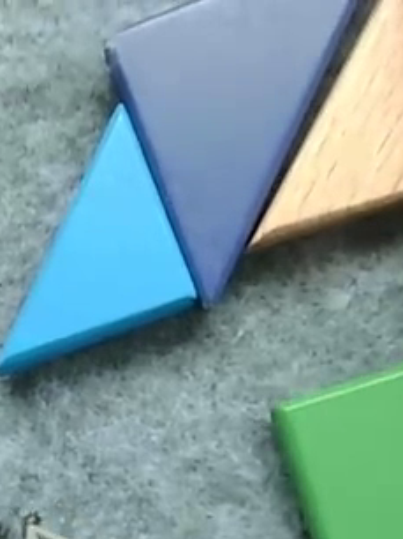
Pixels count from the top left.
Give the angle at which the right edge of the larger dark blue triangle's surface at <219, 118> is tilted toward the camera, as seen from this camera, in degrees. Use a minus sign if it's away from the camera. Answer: -5
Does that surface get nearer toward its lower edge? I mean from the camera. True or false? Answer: true
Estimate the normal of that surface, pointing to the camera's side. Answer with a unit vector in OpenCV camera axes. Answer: x=0.07, y=-0.22, z=-0.97
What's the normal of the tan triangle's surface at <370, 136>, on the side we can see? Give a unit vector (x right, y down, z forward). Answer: x=0.09, y=-0.23, z=-0.97
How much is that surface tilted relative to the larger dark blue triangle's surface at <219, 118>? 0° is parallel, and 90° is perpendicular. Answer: 2 degrees
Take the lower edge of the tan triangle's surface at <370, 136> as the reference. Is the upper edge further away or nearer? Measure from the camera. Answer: further away
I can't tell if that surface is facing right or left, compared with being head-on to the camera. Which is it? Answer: right
